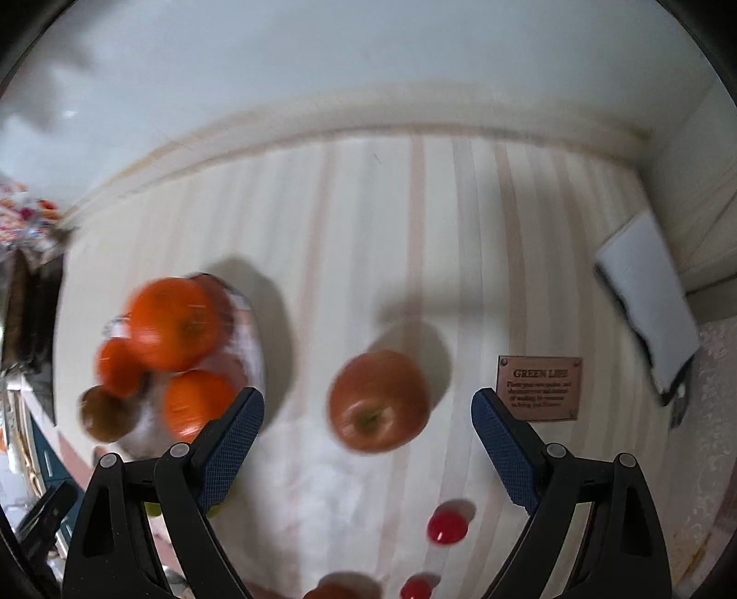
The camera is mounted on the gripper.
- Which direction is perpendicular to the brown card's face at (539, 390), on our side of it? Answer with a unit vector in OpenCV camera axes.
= [-0.17, -0.22, -0.96]
